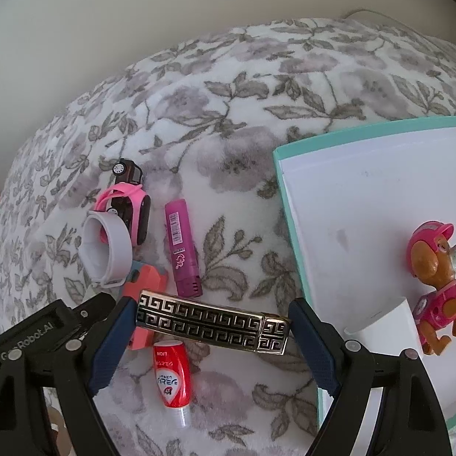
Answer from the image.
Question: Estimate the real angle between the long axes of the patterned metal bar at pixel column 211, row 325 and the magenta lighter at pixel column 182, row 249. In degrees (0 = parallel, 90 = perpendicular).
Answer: 65 degrees

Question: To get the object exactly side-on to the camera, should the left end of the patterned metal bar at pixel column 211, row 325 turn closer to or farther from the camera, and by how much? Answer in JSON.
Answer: {"turn": "closer", "degrees": 1}

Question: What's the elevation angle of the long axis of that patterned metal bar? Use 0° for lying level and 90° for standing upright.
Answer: 18 degrees

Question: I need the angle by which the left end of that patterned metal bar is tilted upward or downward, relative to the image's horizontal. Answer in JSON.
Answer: {"direction": "up", "degrees": 12}

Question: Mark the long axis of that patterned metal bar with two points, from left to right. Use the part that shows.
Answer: column 137, row 305 and column 287, row 338

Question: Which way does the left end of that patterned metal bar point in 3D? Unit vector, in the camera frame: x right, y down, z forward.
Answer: x=-0.98, y=-0.19, z=0.04

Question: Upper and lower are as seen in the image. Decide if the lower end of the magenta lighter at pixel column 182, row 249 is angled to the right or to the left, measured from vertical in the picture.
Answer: right

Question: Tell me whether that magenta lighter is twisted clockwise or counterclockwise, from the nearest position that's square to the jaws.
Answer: CCW

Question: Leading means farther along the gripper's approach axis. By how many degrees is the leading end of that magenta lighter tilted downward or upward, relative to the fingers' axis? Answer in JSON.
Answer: {"direction": "up", "degrees": 55}

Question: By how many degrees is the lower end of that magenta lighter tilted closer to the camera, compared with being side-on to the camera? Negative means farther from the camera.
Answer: 19

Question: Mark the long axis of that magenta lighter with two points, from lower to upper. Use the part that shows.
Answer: column 191, row 297 and column 173, row 200

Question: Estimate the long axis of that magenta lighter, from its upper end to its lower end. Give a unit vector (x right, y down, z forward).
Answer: x=0.23, y=0.91, z=-0.35

